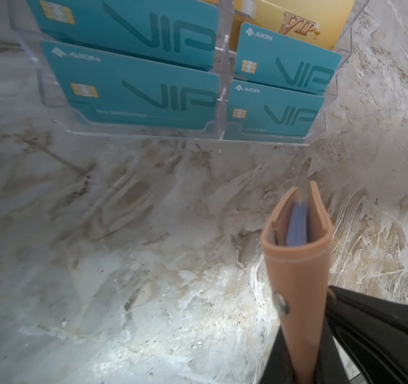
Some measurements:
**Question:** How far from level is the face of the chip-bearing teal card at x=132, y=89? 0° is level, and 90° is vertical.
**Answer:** 64 degrees

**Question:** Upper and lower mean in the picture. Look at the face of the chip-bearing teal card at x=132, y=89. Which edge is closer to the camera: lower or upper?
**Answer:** Upper

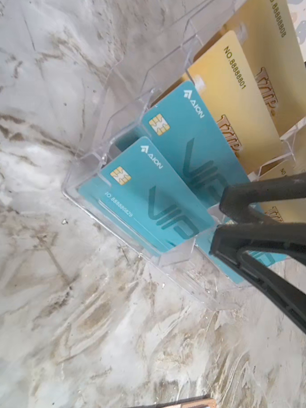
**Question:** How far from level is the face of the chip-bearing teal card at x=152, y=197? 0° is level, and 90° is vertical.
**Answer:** 65 degrees

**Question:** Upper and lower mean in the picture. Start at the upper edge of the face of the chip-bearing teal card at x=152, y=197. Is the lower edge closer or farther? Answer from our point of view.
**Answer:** Farther

